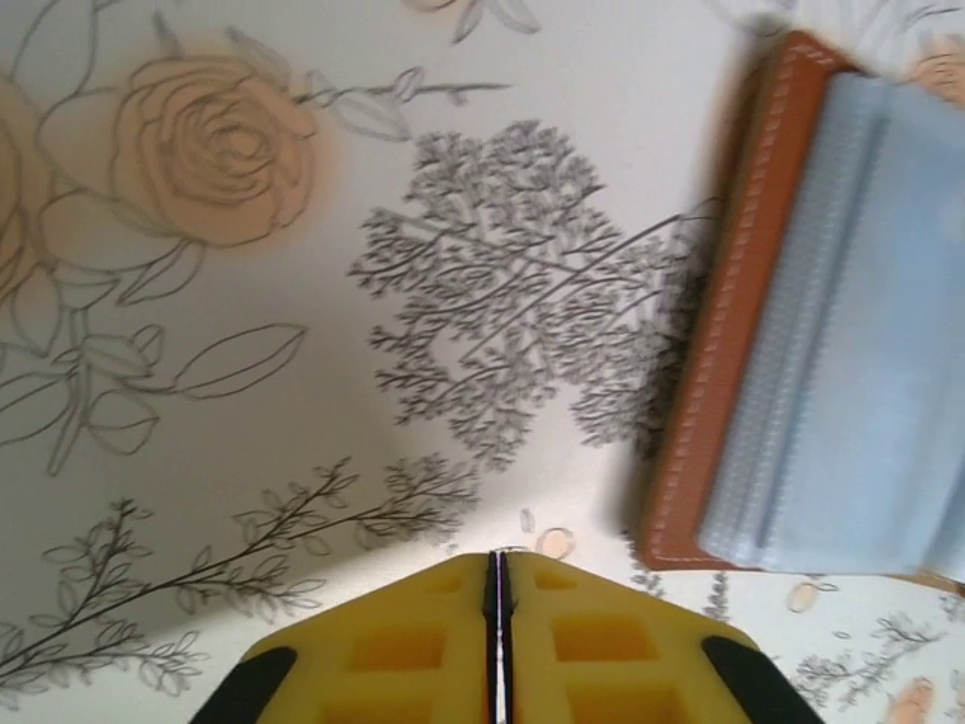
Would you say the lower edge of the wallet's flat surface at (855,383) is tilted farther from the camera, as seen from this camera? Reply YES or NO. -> YES
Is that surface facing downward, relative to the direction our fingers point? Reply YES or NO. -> NO
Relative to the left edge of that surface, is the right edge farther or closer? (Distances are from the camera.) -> farther
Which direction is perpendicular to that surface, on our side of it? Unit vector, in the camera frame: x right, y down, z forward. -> [0.32, 0.21, -0.92]
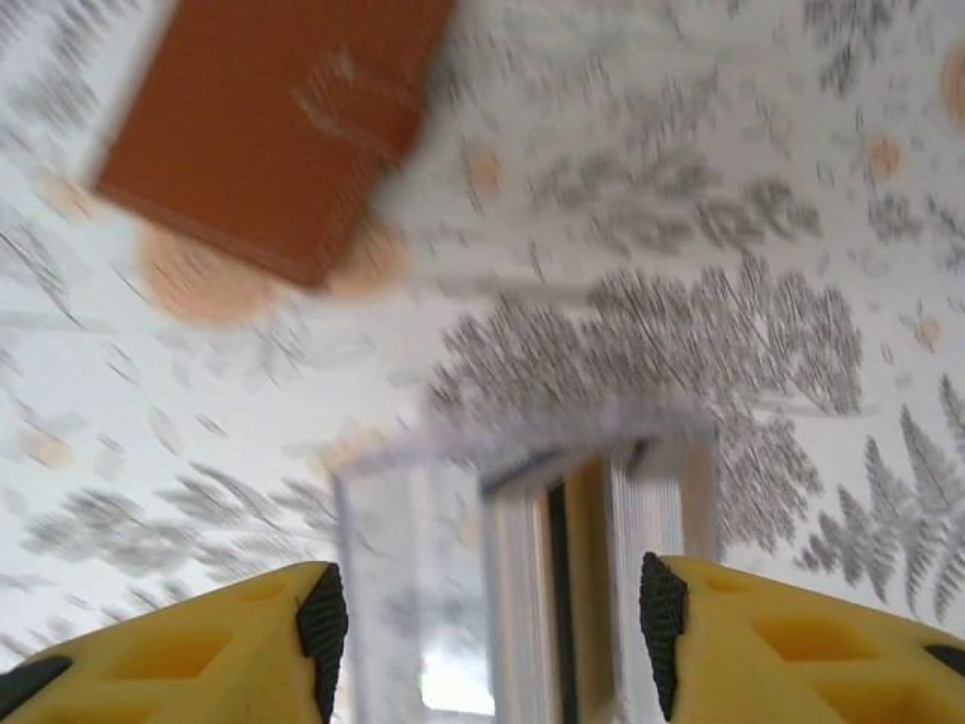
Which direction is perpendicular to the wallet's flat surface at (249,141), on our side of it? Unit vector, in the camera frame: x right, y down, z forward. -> [0.04, 0.01, -1.00]
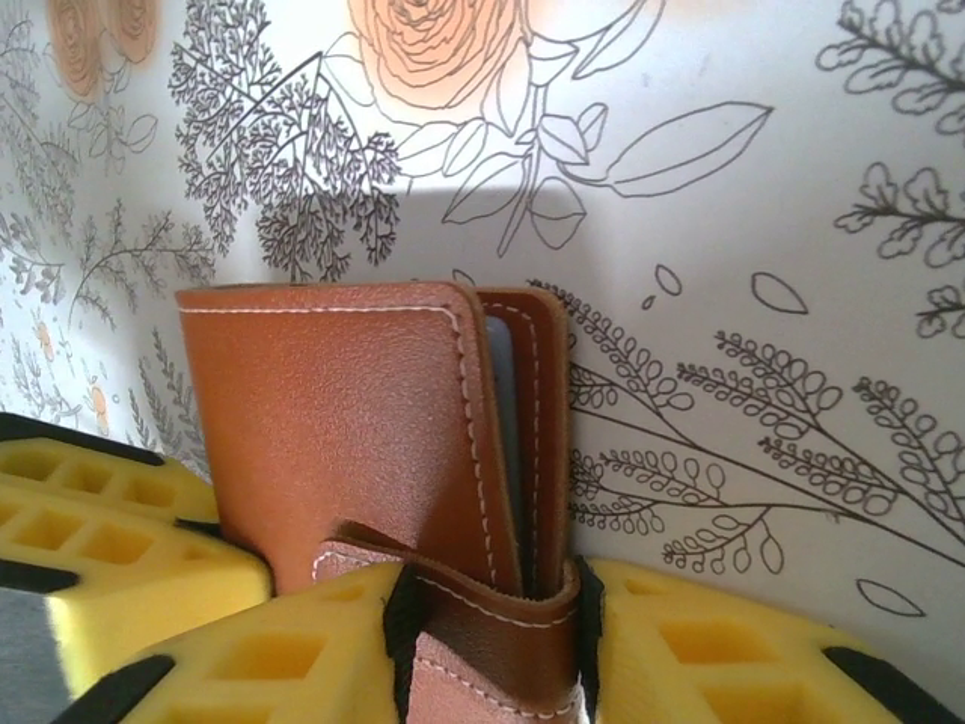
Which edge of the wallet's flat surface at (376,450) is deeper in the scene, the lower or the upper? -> lower
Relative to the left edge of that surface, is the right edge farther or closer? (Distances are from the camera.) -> closer
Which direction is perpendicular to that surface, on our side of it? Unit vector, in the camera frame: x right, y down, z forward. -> [-0.54, 0.29, -0.79]
